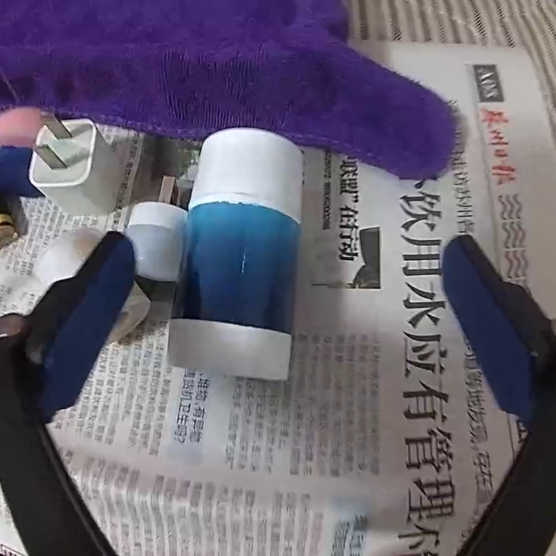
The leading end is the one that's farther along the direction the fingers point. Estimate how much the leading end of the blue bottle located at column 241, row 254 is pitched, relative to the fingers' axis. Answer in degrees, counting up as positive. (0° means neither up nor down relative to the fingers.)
42
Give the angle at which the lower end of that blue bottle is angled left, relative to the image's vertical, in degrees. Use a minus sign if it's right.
7
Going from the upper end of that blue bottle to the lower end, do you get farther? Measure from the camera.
nope
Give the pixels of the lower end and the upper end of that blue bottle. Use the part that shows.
column 226, row 377 and column 258, row 129
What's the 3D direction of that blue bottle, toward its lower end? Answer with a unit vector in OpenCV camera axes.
x=-0.09, y=0.97, z=-0.22
